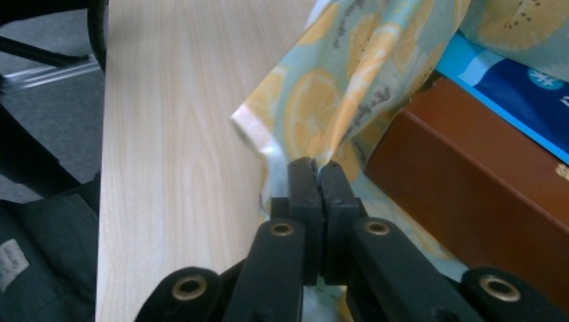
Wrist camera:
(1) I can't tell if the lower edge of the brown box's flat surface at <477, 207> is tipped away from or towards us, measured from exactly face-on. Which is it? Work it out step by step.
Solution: Normal (right, down, forward): x=-0.75, y=0.46, z=-0.48
Result: away
